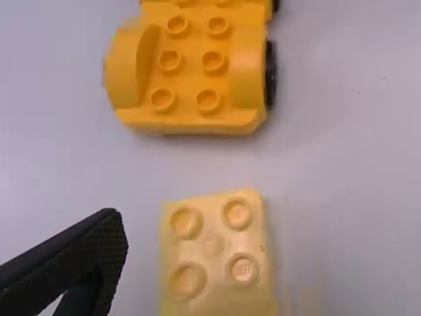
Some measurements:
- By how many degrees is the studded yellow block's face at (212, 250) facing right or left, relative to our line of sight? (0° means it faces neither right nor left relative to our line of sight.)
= left by 10 degrees
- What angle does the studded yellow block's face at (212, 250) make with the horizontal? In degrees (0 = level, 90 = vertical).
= 4 degrees
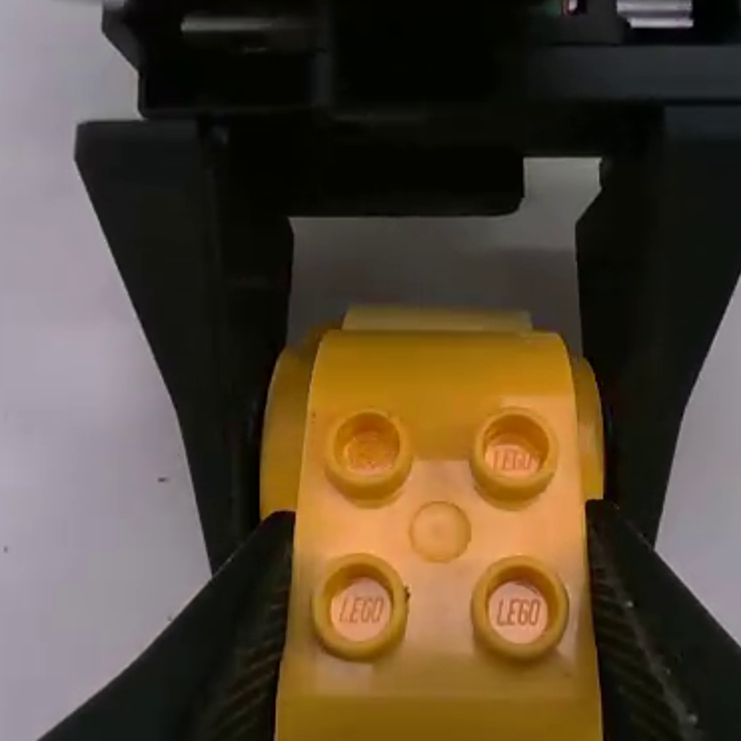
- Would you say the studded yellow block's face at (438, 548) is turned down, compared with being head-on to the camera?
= no
